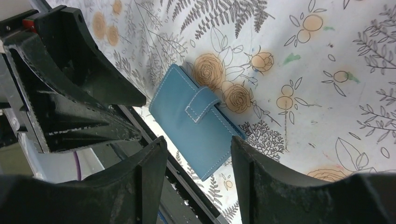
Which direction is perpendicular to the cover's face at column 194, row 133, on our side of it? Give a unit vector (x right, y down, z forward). x=-0.60, y=0.15, z=-0.78
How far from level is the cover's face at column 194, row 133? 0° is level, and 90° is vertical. 0 degrees
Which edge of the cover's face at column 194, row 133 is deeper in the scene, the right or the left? Left
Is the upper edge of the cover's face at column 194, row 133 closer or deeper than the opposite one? Closer
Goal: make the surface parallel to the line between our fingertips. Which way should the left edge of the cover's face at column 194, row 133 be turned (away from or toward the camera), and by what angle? Turn it toward the camera by 36 degrees
